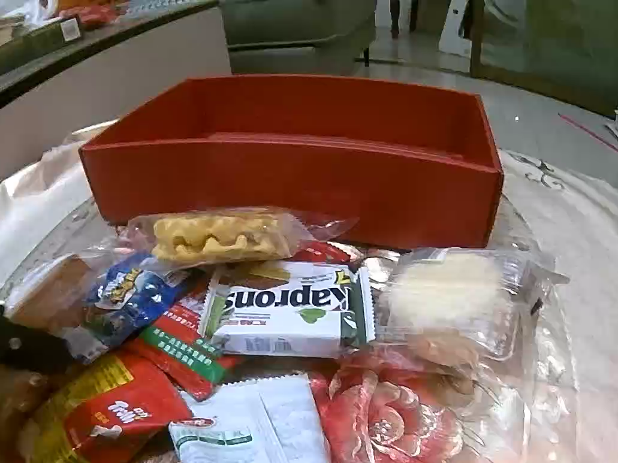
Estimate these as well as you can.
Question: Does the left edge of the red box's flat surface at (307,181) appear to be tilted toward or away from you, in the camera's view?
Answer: away

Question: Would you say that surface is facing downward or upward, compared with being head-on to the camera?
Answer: down

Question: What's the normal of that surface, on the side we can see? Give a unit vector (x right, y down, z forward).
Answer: (-0.25, 0.55, -0.80)

